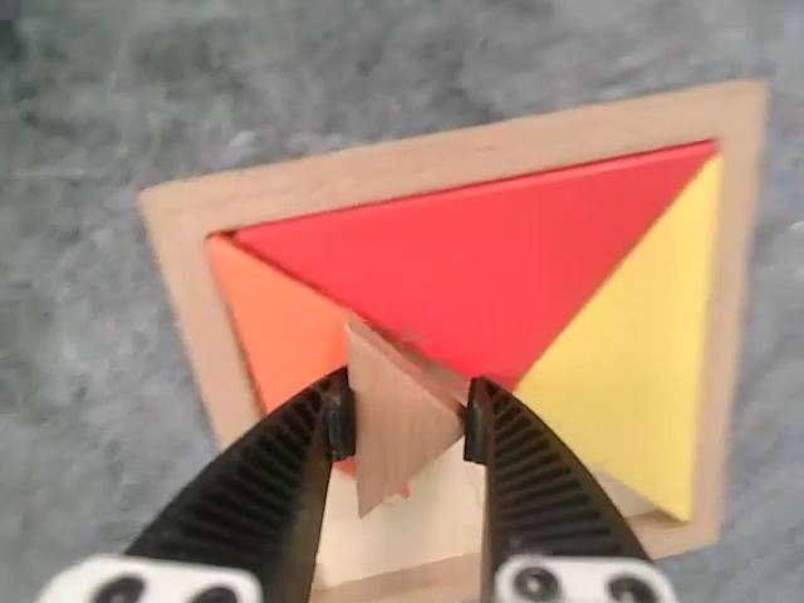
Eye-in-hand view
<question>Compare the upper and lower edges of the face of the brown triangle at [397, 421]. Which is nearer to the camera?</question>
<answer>the upper edge</answer>
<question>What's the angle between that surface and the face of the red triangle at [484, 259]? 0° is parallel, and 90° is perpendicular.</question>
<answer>24 degrees</answer>
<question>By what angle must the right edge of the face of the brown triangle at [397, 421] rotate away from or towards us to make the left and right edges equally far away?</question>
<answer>turn it 17 degrees away from us</answer>
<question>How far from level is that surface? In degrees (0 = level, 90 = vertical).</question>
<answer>24 degrees</answer>
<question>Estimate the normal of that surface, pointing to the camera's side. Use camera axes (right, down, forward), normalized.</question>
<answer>x=-0.24, y=0.37, z=-0.90</answer>
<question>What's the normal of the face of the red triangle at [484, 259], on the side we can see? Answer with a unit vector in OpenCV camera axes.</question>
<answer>x=0.17, y=0.37, z=-0.91</answer>
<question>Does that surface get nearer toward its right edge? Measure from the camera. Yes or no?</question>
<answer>no</answer>
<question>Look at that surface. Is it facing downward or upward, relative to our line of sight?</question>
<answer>downward</answer>
